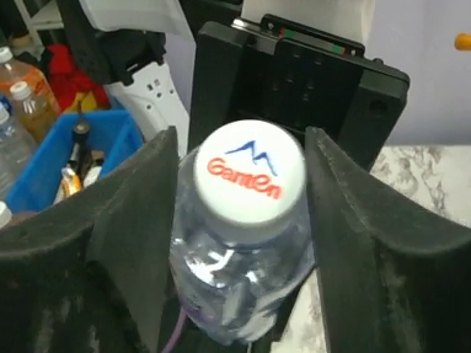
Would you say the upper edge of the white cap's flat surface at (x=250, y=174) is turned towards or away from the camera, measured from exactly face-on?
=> away
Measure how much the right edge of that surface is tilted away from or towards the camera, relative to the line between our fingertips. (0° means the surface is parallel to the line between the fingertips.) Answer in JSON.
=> {"direction": "away", "degrees": 1}
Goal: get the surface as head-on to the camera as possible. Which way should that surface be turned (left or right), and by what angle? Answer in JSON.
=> {"turn": "right", "degrees": 1}
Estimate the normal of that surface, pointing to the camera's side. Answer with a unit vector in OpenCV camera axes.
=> (-0.04, -0.35, -0.93)
